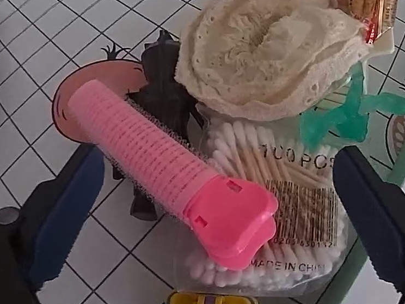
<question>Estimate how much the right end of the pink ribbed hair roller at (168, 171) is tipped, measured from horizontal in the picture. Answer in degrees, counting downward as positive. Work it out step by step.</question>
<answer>Ends: right (268, 243); left (75, 91)
Result: 38</answer>
